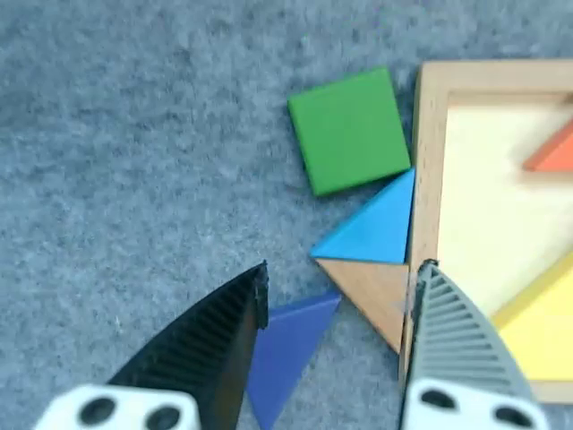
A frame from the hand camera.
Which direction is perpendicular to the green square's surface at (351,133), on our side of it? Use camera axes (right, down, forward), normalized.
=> x=-0.04, y=0.20, z=-0.98
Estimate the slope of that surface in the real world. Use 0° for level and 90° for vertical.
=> 1°
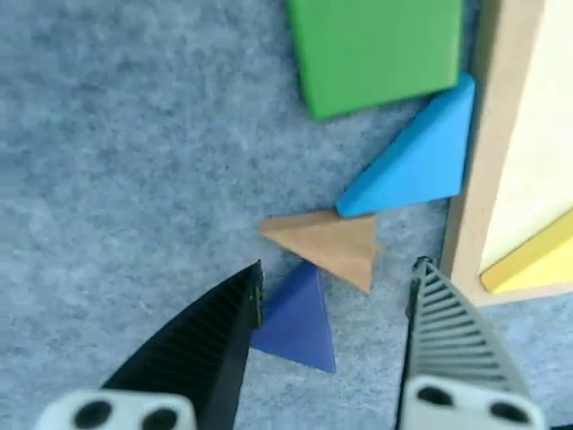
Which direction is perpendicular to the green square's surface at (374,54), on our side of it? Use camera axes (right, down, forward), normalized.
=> x=0.12, y=0.61, z=-0.78
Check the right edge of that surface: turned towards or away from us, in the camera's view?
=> away
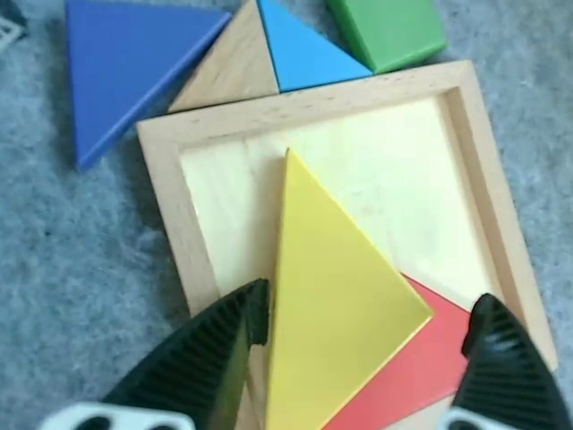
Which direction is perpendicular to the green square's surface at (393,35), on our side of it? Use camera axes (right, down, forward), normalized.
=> x=0.29, y=-0.07, z=-0.96
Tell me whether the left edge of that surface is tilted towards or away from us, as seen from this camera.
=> towards
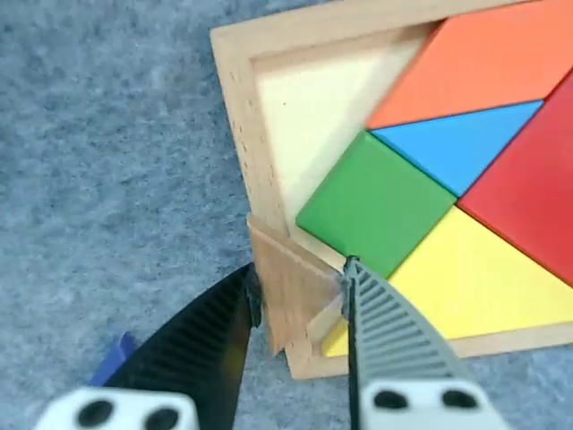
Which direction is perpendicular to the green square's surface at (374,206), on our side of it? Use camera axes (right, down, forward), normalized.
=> x=-0.06, y=0.34, z=-0.94
